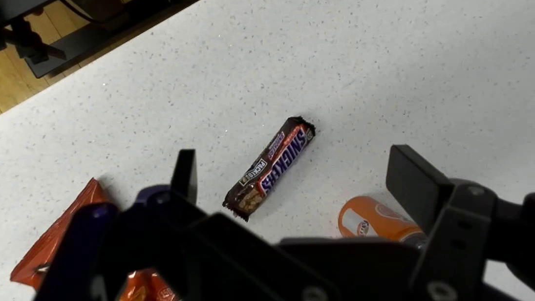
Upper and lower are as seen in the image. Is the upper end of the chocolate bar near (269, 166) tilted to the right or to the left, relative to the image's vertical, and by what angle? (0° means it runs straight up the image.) 37° right
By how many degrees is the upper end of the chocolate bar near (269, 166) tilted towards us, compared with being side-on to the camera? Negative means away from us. 0
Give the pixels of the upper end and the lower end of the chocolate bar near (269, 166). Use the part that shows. (305, 119) and (233, 214)
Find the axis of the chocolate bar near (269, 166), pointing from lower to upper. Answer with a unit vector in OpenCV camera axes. x=0.61, y=-0.80, z=0.03
